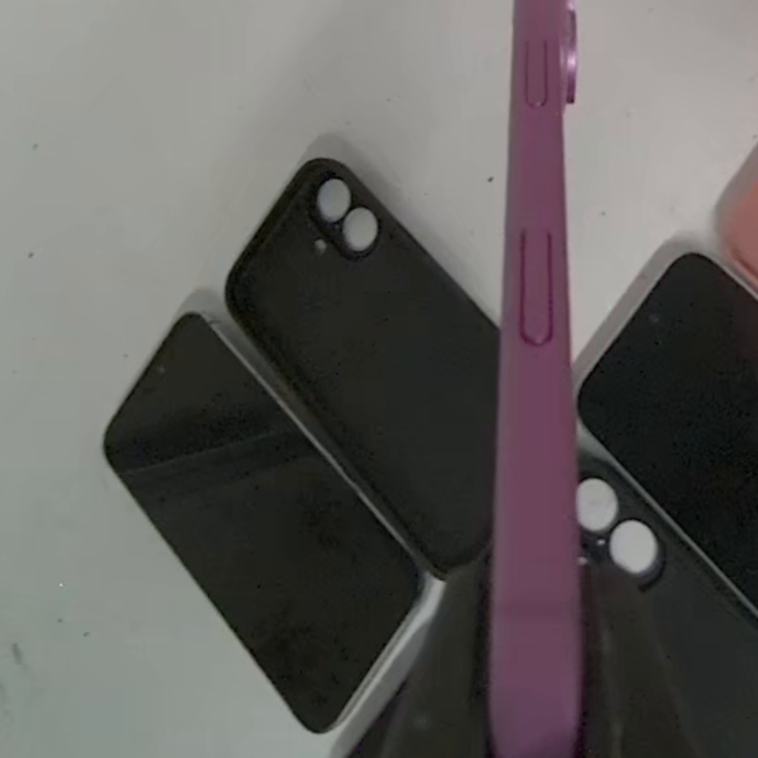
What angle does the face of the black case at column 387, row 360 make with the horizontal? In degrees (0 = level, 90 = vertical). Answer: 0°
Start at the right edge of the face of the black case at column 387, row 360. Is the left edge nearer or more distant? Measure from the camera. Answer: more distant
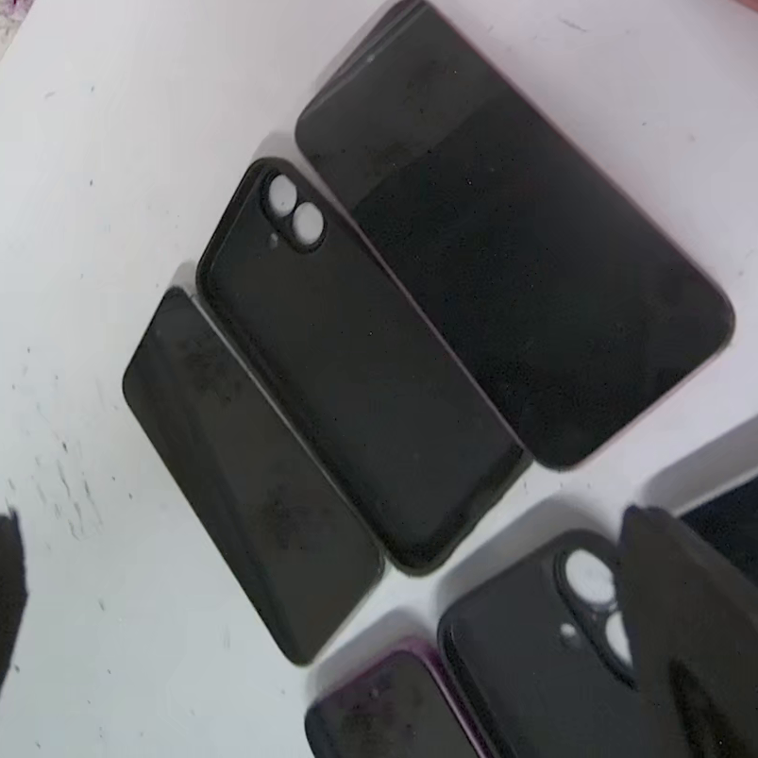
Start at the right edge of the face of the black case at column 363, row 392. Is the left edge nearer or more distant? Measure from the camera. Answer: more distant
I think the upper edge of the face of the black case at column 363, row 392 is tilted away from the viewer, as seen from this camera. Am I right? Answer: no
